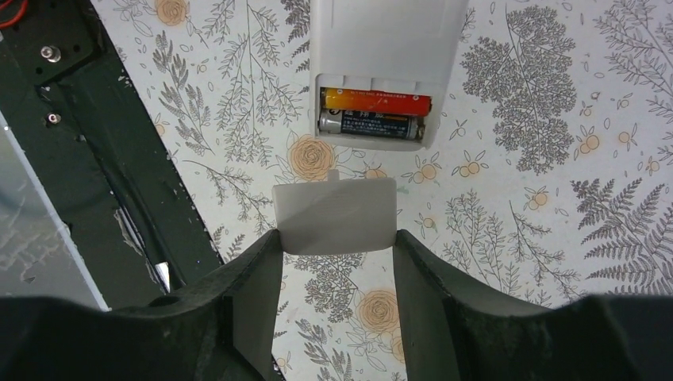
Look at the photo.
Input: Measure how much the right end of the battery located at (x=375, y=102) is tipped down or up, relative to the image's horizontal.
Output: 6 deg down
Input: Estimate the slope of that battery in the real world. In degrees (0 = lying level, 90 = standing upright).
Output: 6 deg
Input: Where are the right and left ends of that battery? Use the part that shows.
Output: (x=430, y=108) and (x=322, y=96)
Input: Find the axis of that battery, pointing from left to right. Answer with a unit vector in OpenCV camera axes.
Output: x=1.00, y=0.09, z=0.04
